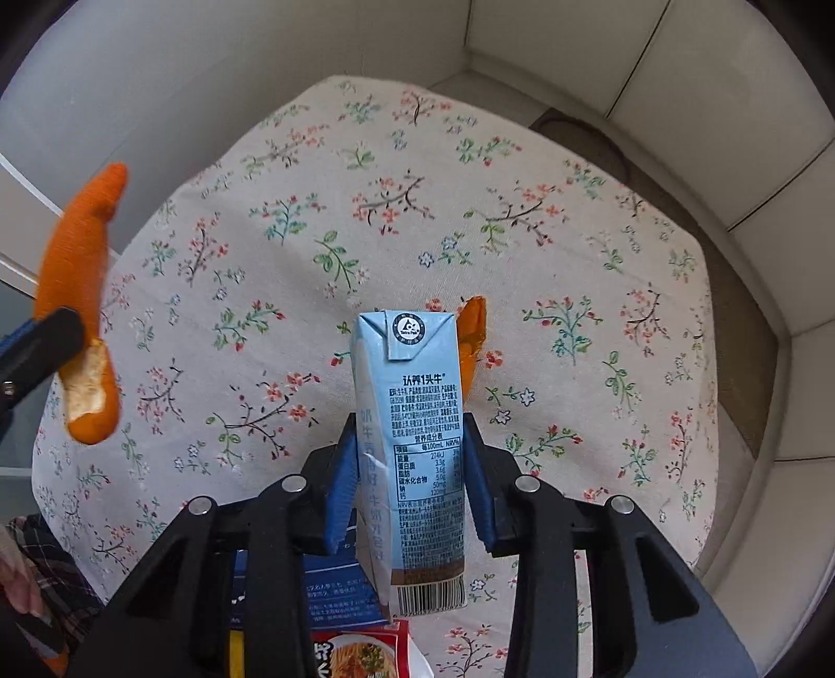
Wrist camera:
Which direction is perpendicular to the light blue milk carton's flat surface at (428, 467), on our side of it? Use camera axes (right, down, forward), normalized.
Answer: [0.23, -0.14, -0.96]
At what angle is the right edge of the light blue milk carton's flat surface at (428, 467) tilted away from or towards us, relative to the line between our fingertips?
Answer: Away by 12 degrees.
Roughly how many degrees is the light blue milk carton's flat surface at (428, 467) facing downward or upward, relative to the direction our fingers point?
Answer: Up by 22 degrees.
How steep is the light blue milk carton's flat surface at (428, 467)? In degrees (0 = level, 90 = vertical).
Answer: 13 degrees.
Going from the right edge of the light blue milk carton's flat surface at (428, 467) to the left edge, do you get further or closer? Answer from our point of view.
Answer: Closer.
